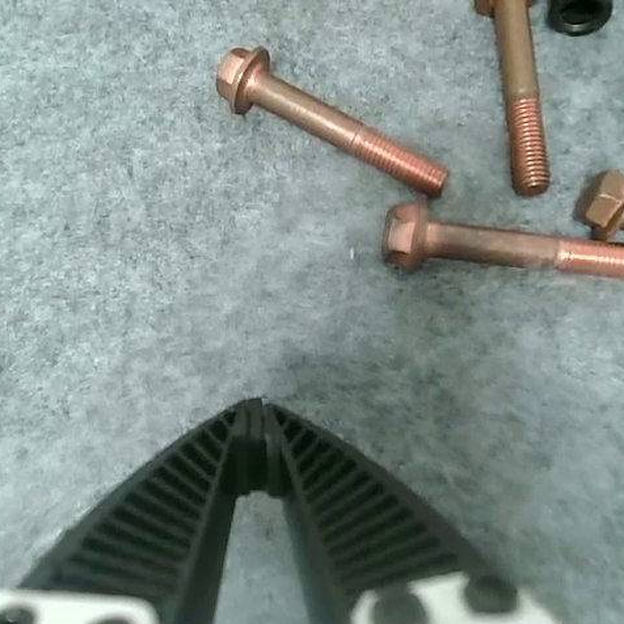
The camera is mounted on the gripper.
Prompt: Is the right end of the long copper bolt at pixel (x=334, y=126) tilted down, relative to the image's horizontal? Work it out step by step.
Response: Ends: right (x=443, y=186); left (x=221, y=63)
Result: yes

